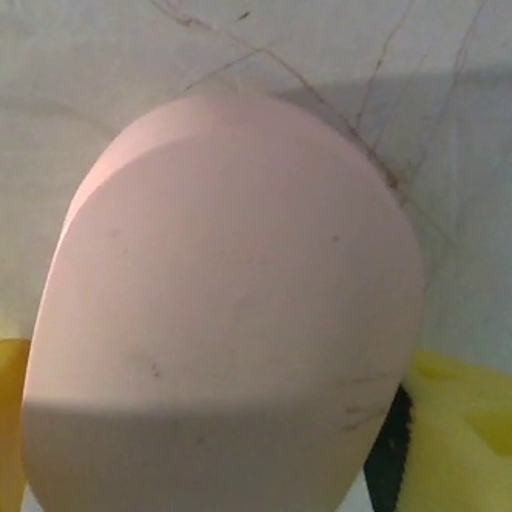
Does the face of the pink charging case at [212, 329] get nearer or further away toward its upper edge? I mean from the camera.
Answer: Nearer.
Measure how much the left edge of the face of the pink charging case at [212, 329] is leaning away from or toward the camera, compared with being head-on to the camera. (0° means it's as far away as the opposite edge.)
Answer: 4 degrees toward the camera.
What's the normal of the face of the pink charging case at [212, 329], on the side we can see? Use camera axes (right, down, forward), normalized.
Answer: x=0.13, y=0.41, z=-0.90
